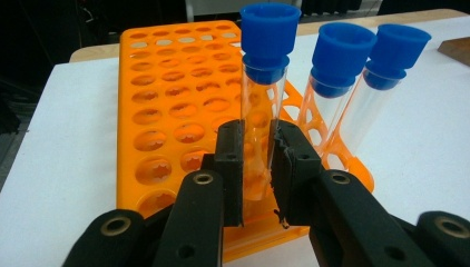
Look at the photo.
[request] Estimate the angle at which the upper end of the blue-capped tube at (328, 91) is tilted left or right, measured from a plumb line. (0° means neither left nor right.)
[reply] 0°
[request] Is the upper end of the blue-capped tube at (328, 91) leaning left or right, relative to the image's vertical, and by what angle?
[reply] Right by 19°
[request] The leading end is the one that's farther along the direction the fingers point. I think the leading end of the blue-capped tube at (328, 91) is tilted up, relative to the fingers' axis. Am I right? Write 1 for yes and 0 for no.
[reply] 0
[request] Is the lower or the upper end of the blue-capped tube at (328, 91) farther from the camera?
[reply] Lower
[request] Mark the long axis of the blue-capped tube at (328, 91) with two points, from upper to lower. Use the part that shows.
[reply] (351, 24) and (307, 151)
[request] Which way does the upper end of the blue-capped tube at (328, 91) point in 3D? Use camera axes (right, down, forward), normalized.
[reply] [-0.06, -0.59, -0.81]
